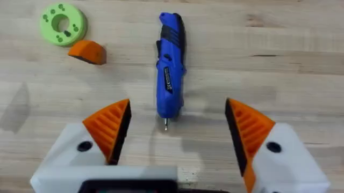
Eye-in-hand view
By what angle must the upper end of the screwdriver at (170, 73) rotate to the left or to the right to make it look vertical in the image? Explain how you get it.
Ends: upper (173, 12); lower (167, 130)
Result: turn it 3 deg left
